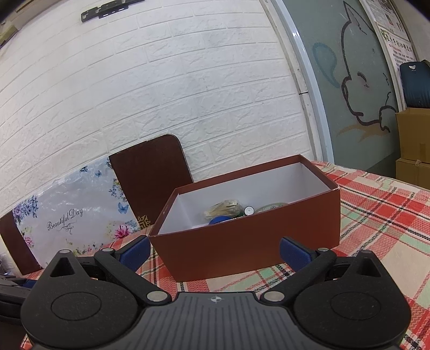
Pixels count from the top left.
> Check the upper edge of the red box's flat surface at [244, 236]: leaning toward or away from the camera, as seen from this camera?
toward
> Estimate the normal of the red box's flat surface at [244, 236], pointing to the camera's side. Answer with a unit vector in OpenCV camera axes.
x=-0.06, y=0.36, z=-0.93
